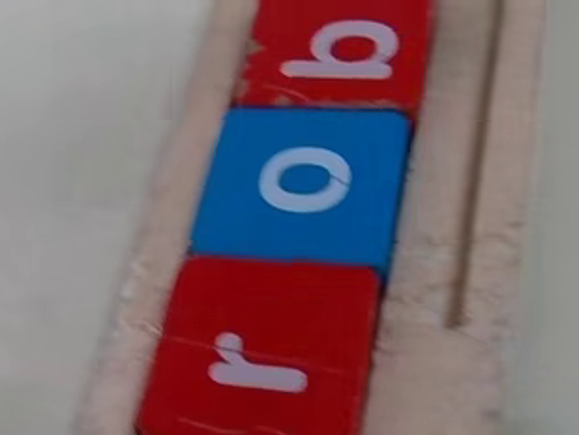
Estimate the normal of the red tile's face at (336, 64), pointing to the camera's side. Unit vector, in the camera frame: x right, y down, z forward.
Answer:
[-0.06, -0.61, -0.79]
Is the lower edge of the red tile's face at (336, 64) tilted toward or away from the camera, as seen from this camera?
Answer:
toward
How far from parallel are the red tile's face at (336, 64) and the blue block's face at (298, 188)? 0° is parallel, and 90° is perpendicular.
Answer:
2°
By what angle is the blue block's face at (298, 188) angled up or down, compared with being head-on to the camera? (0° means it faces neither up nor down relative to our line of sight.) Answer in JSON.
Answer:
{"direction": "up", "degrees": 42}
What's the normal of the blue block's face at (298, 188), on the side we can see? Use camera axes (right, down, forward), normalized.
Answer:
[-0.06, -0.64, -0.77]
